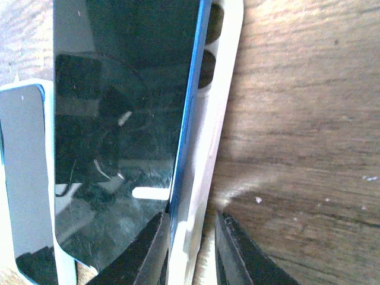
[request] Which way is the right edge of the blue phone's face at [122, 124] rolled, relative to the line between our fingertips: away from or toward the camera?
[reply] toward the camera
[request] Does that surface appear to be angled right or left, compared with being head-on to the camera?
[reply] left
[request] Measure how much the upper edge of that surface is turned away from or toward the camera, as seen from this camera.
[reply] toward the camera by 5 degrees
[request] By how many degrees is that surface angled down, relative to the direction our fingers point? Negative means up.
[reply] -17
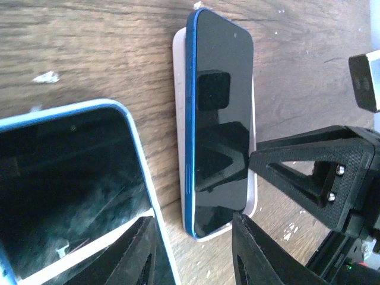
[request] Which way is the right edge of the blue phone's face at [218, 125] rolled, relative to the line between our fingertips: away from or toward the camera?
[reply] away from the camera
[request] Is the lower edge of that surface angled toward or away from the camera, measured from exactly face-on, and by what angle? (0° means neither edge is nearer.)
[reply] away from the camera by 4 degrees
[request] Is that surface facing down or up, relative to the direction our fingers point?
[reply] up
